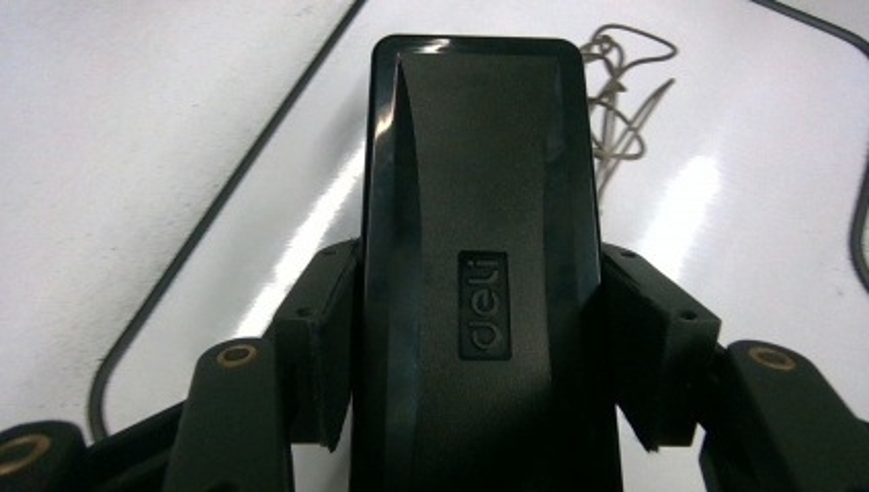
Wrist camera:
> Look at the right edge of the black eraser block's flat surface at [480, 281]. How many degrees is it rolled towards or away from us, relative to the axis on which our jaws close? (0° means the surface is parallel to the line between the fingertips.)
Away by 1 degree.
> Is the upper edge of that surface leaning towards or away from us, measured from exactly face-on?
Away.
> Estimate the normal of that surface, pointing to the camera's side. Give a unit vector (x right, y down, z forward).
(0.02, -0.28, -0.96)
